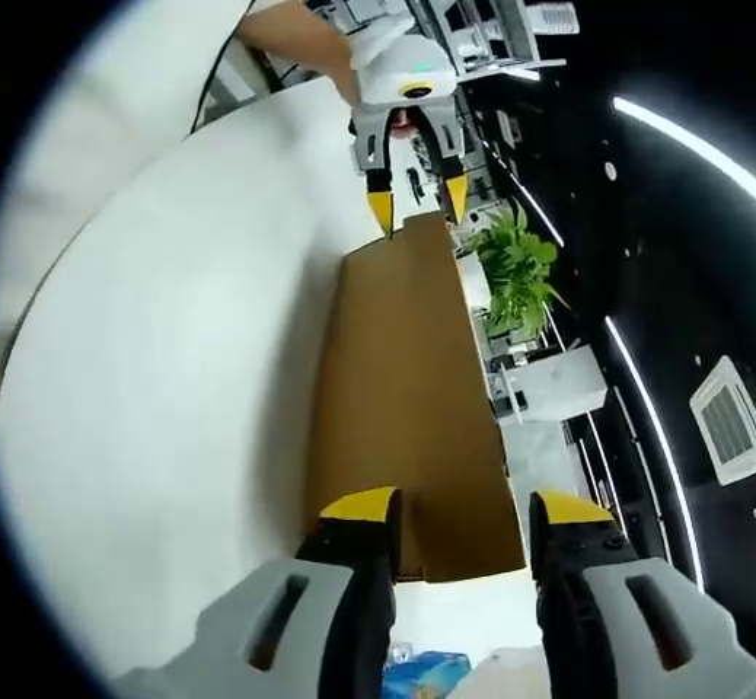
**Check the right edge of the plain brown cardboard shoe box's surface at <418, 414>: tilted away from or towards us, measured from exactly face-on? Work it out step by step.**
Normal (right, down, forward): (-0.54, -0.56, -0.63)
Result: Towards.

